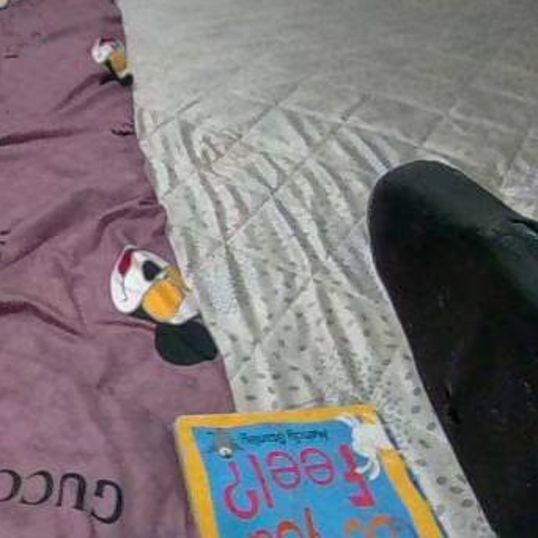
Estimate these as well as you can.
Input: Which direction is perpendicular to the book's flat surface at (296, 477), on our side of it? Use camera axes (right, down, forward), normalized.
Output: (0.27, -0.73, -0.63)
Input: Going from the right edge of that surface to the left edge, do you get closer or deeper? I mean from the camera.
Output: Closer
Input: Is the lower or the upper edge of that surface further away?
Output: The upper edge
